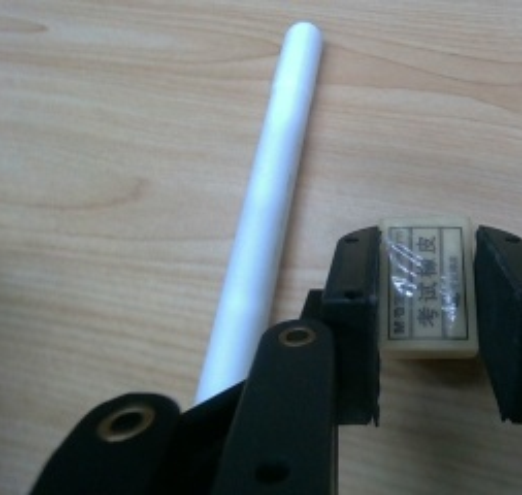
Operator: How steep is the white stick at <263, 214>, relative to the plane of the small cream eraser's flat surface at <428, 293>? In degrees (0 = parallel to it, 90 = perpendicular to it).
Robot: 3°
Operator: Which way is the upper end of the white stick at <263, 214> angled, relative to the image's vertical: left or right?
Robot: Right
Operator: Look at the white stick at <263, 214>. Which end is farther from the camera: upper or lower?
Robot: Upper
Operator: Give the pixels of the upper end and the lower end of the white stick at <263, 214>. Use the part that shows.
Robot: <307, 23> and <221, 404>
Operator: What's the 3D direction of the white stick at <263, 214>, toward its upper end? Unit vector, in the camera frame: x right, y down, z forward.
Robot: (0.19, -0.91, 0.37)
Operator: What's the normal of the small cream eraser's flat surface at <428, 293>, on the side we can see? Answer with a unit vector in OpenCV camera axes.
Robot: (-0.28, -0.35, -0.89)
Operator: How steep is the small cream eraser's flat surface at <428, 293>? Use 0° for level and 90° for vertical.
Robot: 4°
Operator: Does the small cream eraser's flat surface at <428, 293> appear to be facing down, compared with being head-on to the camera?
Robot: Nope
